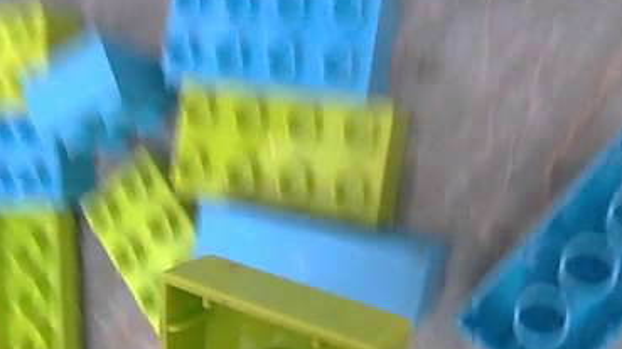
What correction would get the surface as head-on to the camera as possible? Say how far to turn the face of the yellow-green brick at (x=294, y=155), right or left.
turn it 22° right

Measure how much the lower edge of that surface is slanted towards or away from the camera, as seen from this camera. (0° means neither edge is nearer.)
5° towards the camera

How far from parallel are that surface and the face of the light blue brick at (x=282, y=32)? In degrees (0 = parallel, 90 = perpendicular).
2°

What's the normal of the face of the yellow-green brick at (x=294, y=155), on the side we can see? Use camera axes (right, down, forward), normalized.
x=-0.36, y=-0.06, z=-0.93

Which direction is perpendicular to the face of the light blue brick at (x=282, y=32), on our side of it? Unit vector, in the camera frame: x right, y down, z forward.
x=-0.36, y=-0.03, z=-0.93

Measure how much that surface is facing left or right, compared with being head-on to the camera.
24° left

